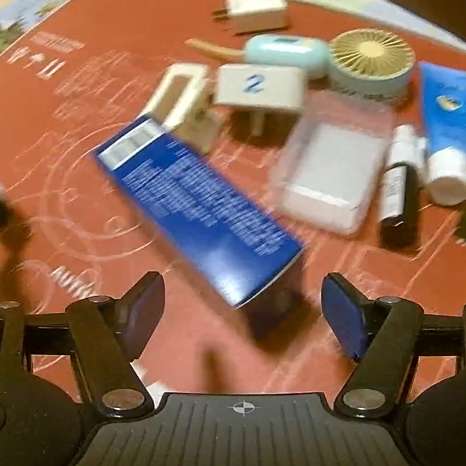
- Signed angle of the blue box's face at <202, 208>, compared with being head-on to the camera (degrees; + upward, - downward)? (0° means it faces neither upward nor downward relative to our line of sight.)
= 33
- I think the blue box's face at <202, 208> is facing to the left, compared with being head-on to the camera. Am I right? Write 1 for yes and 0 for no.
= 1
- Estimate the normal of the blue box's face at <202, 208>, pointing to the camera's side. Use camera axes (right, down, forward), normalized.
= [-0.11, -0.48, -0.87]
